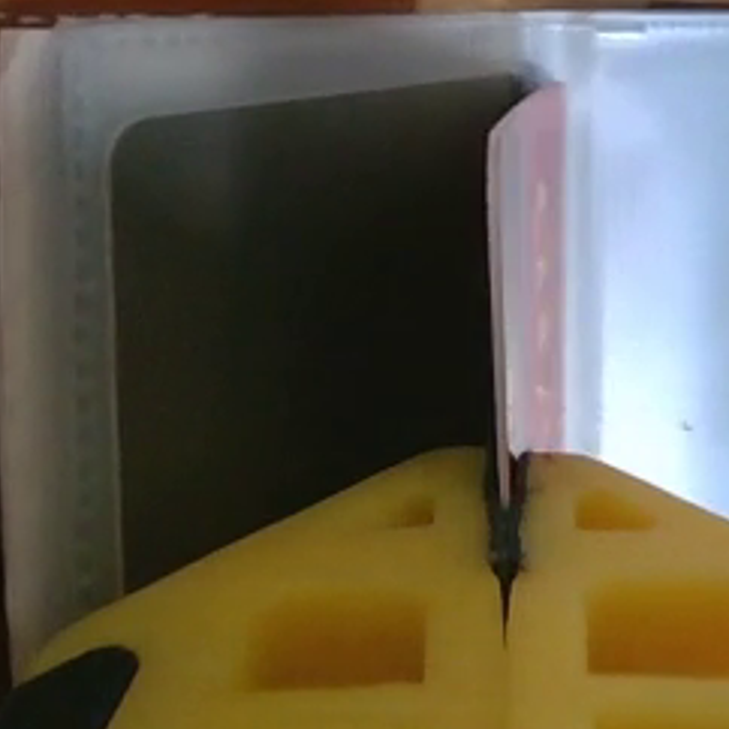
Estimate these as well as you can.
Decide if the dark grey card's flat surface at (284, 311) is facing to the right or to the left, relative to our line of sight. Right
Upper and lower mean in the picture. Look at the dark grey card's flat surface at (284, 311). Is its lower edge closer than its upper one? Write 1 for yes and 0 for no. 0
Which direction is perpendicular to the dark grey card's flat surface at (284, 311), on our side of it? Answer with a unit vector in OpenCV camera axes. [0.72, 0.18, -0.67]
